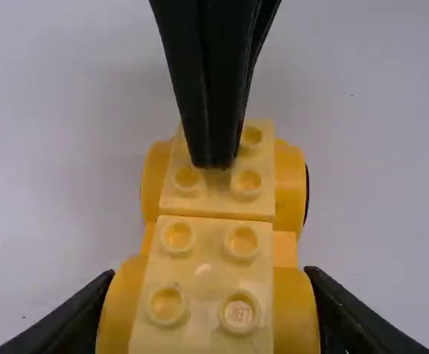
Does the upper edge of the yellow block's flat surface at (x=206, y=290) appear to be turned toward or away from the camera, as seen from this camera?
Away from the camera
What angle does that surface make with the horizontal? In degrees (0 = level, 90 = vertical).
2 degrees
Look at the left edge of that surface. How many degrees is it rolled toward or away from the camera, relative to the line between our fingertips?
5 degrees away from the camera
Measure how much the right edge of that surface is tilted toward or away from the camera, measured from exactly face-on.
6 degrees toward the camera
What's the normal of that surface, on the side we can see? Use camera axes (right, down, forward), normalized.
(-0.08, -0.55, -0.83)
